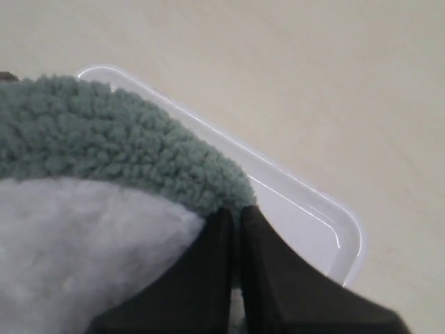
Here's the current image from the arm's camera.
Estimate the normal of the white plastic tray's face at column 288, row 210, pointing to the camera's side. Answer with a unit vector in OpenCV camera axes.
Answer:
x=0.04, y=-0.19, z=-0.98
